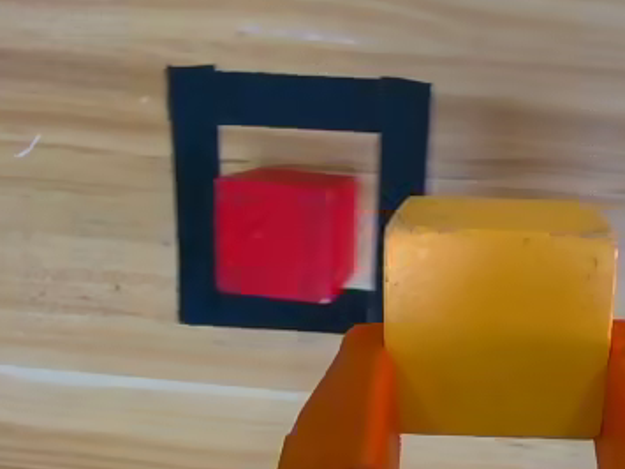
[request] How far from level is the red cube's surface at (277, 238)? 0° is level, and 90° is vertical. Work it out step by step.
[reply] Normal (right, down, forward): (-0.35, 0.18, -0.92)
Up: (-0.27, 0.18, -0.94)
Result: 5 deg
